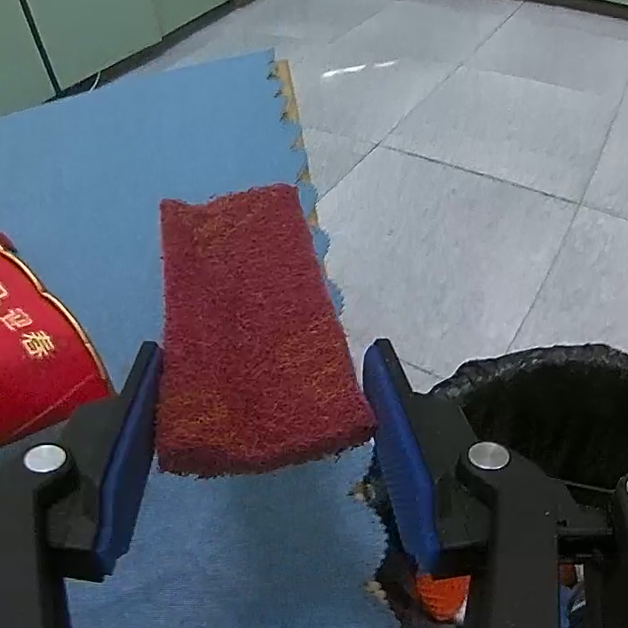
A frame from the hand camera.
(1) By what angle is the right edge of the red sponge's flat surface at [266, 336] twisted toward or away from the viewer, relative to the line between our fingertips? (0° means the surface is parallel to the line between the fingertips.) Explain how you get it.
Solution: Normal (right, down, forward): [-0.03, -0.60, -0.80]
Line between the fingertips: [1.00, -0.01, 0.09]
Result: 5 deg toward the viewer
